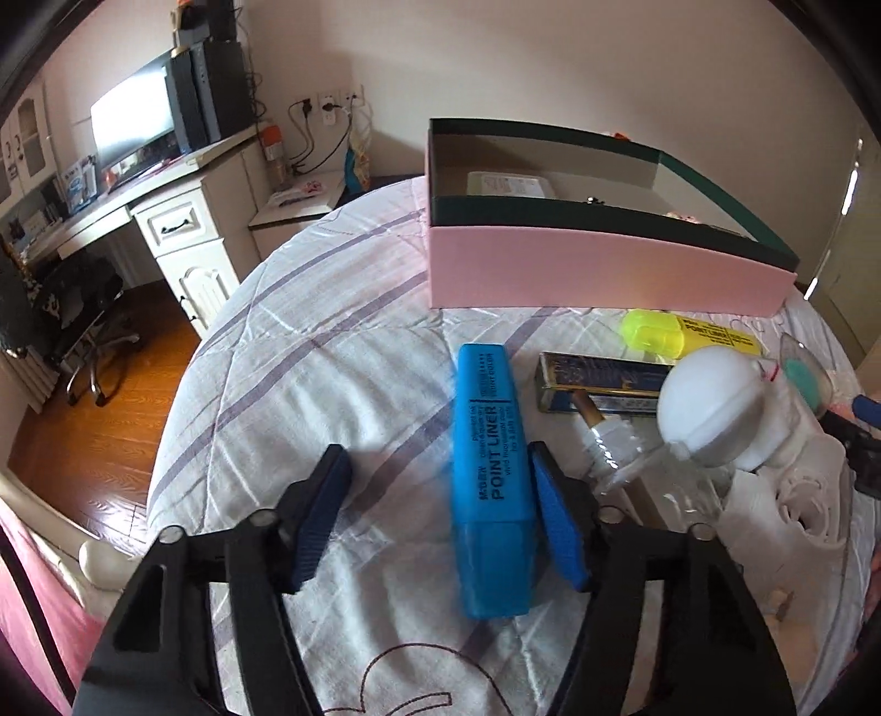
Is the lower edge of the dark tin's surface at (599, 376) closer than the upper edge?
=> Yes.
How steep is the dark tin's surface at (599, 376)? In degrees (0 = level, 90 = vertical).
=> 1°.
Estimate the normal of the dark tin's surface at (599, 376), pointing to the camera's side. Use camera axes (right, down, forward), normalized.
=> x=0.01, y=-0.66, z=-0.75
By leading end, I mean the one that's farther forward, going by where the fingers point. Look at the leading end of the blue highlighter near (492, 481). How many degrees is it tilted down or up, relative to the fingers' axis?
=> 33° up.
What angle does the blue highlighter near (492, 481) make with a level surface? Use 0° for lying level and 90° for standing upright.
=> 1°.
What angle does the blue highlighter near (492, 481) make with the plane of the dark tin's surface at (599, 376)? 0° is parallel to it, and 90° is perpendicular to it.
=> 2°.
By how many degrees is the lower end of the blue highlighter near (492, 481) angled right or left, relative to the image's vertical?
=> 5° right.
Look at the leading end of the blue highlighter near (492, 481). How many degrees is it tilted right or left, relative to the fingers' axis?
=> 0°.
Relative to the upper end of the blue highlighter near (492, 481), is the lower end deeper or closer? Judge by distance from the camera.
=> Closer.
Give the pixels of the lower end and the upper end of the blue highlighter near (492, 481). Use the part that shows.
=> (500, 618) and (477, 342)
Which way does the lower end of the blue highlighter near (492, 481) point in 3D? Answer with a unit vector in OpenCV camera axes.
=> x=0.01, y=0.73, z=-0.68
